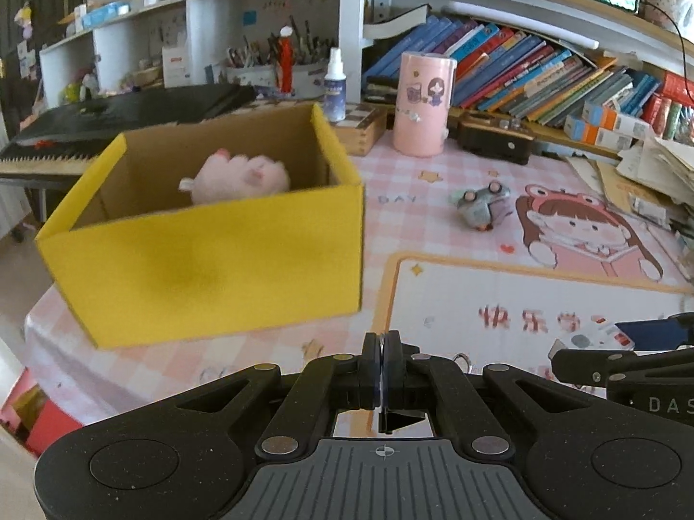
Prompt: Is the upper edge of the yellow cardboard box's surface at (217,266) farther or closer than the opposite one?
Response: Closer.

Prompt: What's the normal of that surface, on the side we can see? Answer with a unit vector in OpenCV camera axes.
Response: x=0.23, y=0.64, z=-0.74

